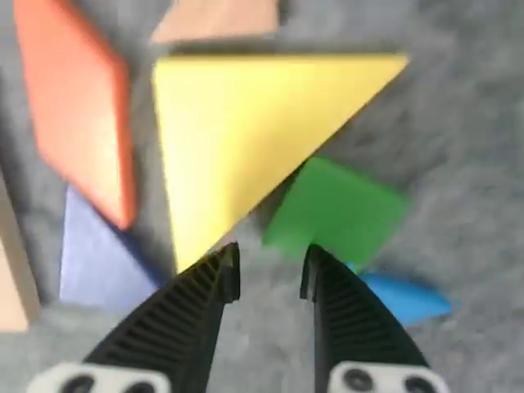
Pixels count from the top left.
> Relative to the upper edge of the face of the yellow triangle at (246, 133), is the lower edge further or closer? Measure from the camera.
further
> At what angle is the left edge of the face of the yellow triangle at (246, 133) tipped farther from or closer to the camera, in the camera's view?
6 degrees farther
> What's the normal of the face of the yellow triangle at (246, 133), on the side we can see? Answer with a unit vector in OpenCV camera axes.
x=-0.06, y=0.42, z=-0.90
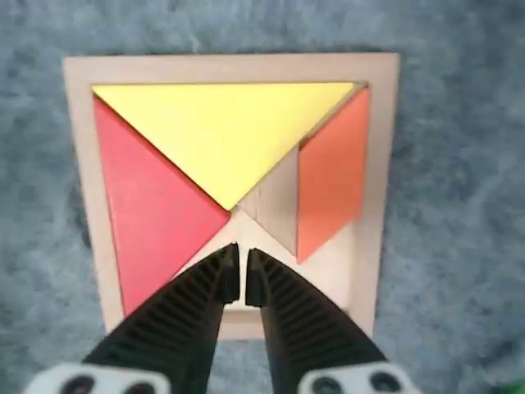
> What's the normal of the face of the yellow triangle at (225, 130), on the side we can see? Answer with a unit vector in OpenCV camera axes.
x=-0.02, y=0.24, z=-0.97
